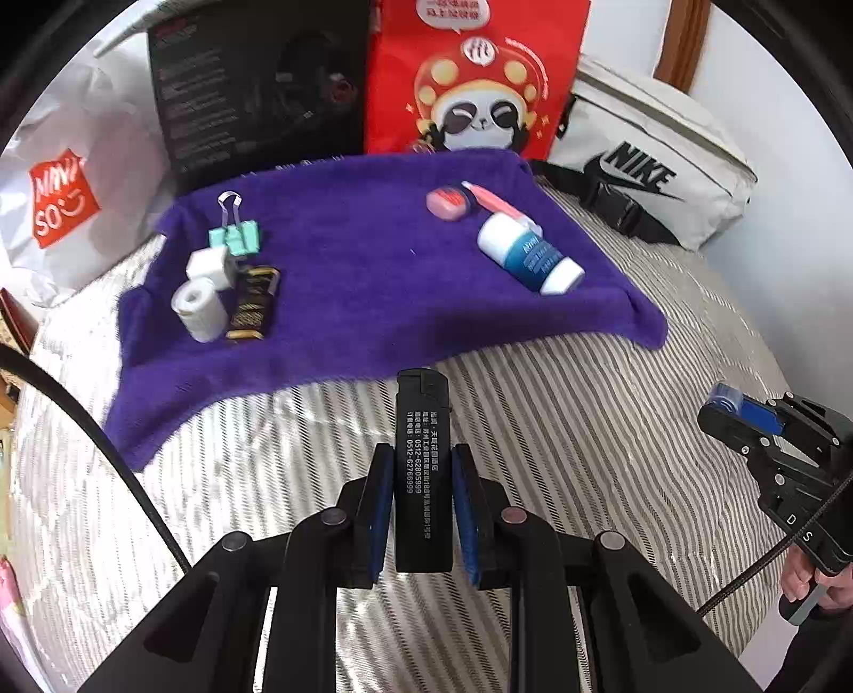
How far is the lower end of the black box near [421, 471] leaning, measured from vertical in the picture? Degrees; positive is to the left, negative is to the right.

0

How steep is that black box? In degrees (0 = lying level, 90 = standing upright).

1°

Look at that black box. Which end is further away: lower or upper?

The upper end

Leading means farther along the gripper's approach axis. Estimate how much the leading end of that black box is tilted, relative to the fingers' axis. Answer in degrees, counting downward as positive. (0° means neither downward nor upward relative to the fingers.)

-45

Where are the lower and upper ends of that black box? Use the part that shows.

[421, 572] and [422, 369]

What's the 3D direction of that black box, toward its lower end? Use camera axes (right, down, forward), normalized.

(0.00, 0.83, -0.56)

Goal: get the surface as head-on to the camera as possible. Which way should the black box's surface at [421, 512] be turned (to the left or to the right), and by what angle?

0°

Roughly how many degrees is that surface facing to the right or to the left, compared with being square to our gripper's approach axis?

To the left by 2°

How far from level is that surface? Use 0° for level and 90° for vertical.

7°

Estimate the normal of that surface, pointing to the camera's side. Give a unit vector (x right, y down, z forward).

(0.01, -0.53, -0.85)

